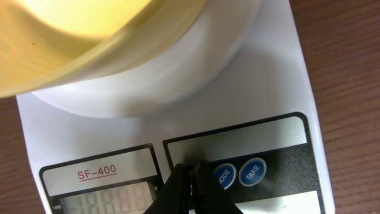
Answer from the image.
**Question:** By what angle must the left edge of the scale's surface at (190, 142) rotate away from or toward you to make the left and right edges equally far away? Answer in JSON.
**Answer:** {"turn": "toward", "degrees": 7}

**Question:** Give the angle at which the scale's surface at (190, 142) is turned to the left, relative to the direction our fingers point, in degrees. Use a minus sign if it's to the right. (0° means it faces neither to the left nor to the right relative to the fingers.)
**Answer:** 7

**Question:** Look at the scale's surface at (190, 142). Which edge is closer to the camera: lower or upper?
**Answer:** Upper

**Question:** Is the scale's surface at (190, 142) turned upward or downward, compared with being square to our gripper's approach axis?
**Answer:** Up

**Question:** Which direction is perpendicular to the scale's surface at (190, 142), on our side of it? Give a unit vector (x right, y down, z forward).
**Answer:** x=-0.12, y=0.09, z=-0.99

